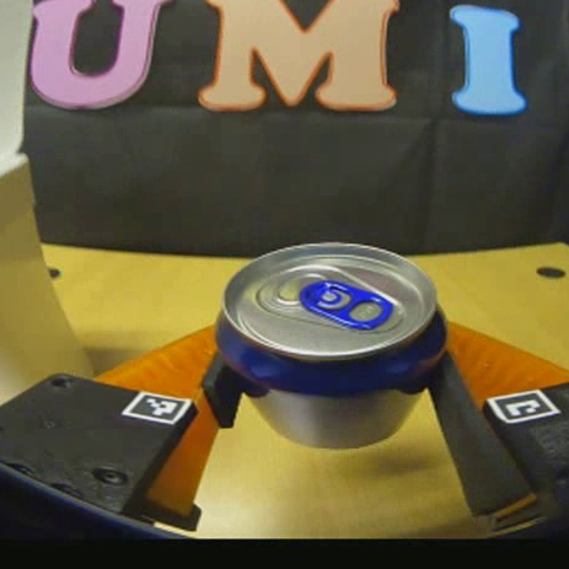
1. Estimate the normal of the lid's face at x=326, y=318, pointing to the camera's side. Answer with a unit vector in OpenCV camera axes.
(-0.06, -0.70, -0.71)
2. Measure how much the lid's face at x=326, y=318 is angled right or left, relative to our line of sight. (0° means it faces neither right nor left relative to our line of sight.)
0°
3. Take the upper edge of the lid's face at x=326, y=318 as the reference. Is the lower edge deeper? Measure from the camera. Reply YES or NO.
NO
